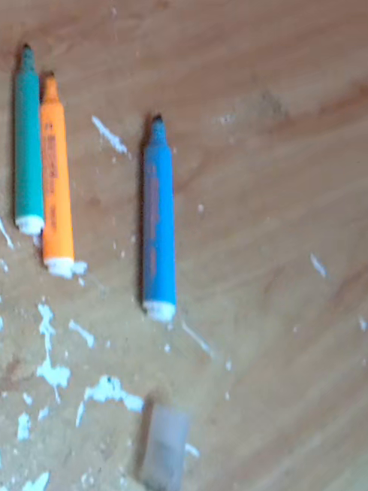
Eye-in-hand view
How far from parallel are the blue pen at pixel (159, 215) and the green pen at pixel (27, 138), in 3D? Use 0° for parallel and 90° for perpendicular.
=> 8 degrees
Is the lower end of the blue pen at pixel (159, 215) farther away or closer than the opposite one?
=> closer
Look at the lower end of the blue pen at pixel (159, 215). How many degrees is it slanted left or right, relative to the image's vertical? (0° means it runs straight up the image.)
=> 1 degree right
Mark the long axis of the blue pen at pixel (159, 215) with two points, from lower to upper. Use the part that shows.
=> (160, 321) and (158, 116)
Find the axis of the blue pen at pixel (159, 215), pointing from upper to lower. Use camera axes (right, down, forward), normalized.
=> [-0.03, 0.92, -0.39]
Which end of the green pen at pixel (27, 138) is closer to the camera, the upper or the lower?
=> lower
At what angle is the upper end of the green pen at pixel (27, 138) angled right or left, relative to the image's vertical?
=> 1 degree left
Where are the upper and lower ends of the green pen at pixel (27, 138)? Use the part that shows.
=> (25, 44) and (30, 235)
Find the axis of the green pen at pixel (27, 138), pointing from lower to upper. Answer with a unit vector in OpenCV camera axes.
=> [-0.09, -0.94, 0.32]
